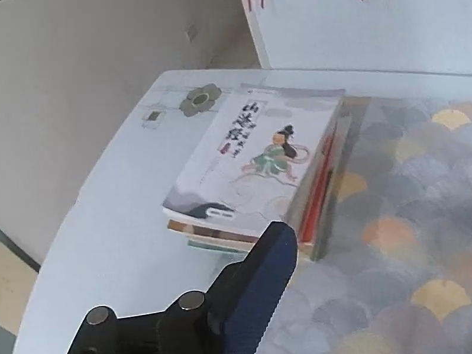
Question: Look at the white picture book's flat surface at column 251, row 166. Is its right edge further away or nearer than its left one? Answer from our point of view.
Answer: Nearer

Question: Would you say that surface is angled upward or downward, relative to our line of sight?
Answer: Up

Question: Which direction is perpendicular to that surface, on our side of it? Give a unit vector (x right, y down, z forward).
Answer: (-0.38, -0.64, -0.67)

